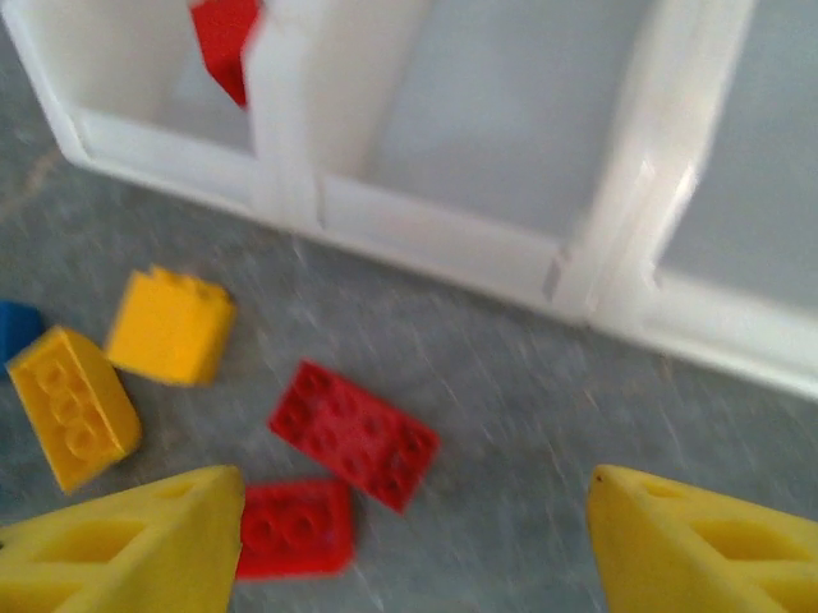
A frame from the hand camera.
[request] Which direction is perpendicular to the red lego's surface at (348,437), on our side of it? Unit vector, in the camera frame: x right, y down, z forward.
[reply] (-0.20, -0.21, -0.96)
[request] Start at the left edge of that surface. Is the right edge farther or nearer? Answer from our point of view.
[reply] nearer
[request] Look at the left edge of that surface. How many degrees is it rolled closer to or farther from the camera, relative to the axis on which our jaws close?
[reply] 11 deg farther
